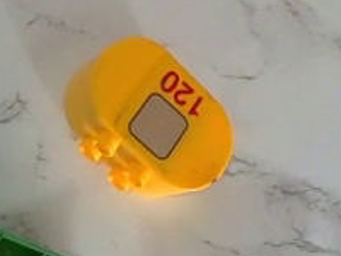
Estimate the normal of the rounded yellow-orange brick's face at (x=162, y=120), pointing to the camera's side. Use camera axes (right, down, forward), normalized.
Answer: [0.42, -0.15, -0.90]
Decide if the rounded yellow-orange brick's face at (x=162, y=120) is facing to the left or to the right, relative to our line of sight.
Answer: Right.
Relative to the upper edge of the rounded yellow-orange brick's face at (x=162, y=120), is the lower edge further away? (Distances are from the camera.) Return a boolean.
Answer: False
